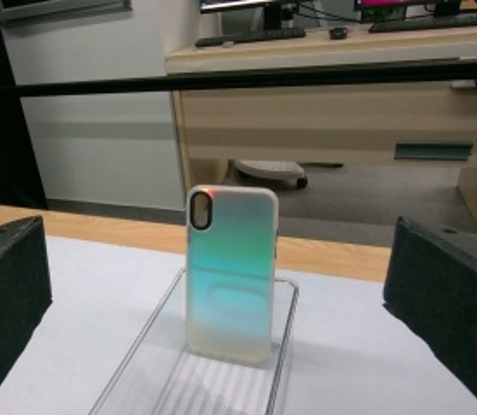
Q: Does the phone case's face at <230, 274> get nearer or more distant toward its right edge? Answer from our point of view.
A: Nearer.
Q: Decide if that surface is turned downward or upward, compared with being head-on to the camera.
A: Down.
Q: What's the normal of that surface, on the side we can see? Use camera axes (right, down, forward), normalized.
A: (-0.24, 0.19, -0.95)
